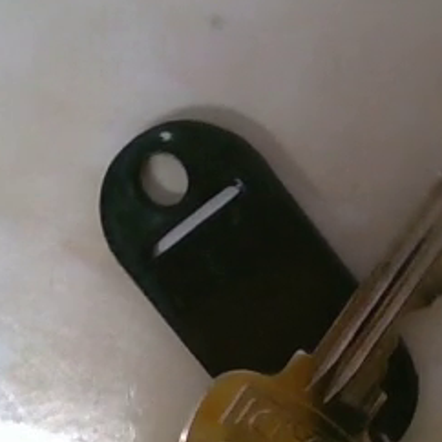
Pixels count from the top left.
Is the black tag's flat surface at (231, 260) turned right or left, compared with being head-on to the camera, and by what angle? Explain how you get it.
Normal (right, down, forward): x=-0.26, y=0.21, z=-0.94
Result: 15° left
